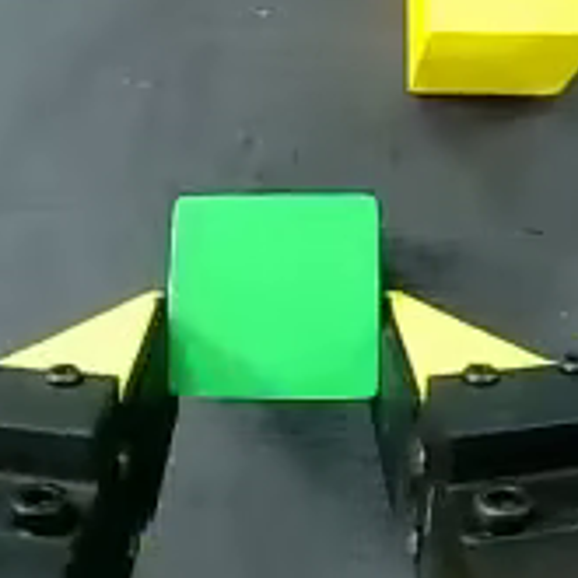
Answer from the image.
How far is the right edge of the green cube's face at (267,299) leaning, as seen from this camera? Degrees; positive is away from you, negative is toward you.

-4

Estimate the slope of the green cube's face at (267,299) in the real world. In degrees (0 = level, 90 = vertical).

2 deg.

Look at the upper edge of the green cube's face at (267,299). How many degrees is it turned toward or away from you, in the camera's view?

Away from me by 5 deg.

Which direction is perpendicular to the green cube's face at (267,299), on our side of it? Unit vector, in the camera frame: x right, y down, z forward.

[-0.04, -0.10, -0.99]

